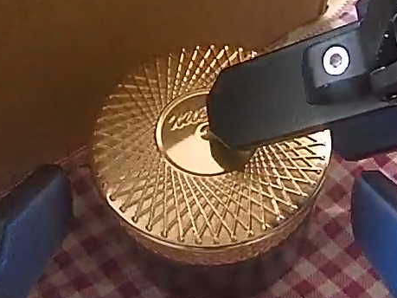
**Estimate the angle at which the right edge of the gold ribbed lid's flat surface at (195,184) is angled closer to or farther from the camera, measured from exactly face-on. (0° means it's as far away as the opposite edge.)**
closer to the camera by 6°

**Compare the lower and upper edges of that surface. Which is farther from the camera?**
the upper edge

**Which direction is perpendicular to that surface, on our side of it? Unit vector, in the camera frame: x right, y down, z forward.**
x=-0.08, y=-0.54, z=-0.84

